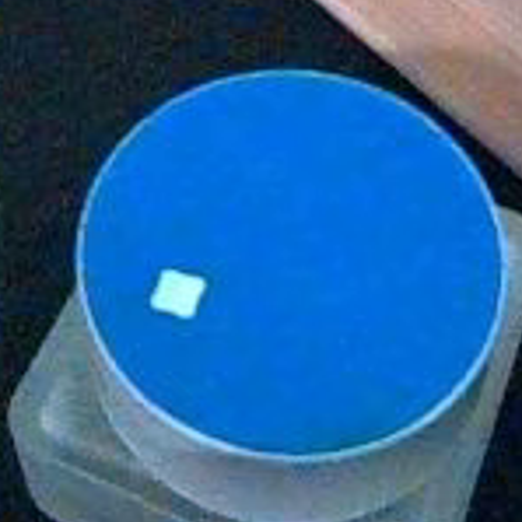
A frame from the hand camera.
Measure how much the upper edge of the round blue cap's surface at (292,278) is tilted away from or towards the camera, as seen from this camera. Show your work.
Normal (right, down, forward): x=0.00, y=-0.48, z=-0.88
Result: away by 28 degrees
